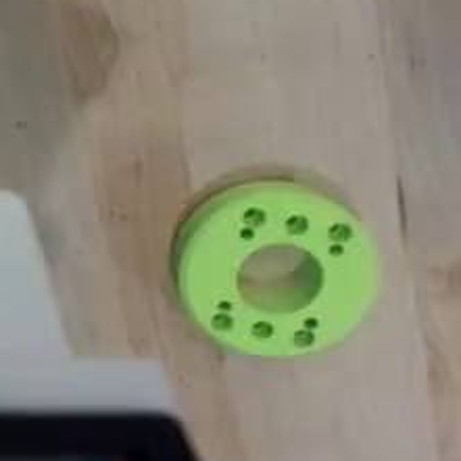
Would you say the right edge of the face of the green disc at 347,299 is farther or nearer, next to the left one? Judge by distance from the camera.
Farther.

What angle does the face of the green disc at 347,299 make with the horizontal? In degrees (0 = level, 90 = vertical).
0°.

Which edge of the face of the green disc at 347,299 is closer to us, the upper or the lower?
Upper.

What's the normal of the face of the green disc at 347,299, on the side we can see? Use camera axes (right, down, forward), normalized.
(0.30, 0.40, -0.87)

